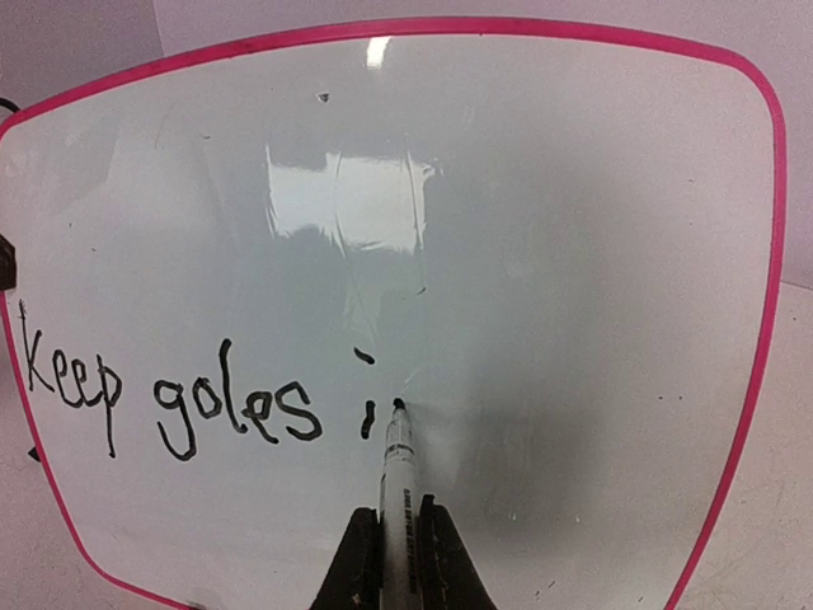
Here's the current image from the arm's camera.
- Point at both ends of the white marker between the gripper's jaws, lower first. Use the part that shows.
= column 400, row 609 and column 399, row 399
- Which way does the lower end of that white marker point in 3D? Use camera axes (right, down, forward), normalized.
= [0.02, 0.21, -0.98]
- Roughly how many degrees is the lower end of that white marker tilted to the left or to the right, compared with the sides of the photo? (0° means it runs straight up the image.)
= 0 degrees.
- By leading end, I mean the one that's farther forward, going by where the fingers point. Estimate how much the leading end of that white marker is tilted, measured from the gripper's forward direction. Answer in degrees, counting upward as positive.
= -14
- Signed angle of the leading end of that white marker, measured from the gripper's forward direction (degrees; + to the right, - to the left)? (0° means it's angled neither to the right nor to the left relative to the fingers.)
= 0
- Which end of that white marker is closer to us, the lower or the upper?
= The lower end.
